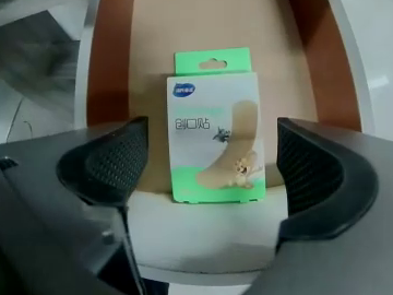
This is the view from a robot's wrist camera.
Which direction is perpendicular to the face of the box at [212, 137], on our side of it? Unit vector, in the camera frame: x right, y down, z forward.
x=-0.16, y=0.33, z=-0.93

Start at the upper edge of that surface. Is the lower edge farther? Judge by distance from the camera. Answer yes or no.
Yes

